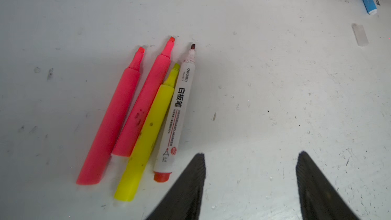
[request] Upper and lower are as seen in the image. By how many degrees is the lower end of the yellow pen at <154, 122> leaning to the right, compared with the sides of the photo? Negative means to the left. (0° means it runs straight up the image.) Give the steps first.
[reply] Ends: lower <123, 201>; upper <177, 63>
Result: -22
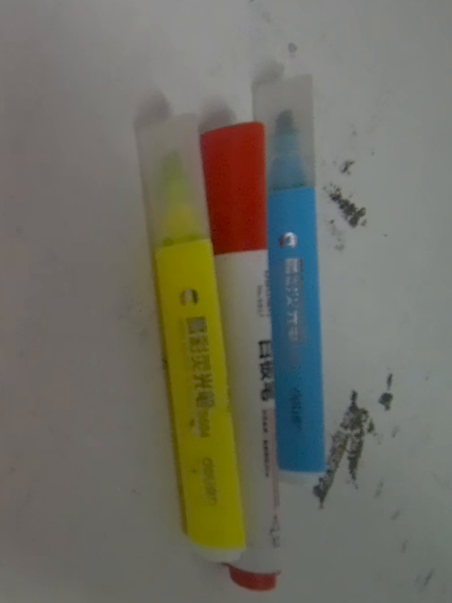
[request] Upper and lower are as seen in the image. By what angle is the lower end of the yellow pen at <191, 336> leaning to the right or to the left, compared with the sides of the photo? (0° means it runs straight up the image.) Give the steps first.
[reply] Ends: lower <217, 561>; upper <165, 119>
Result: to the right by 7 deg
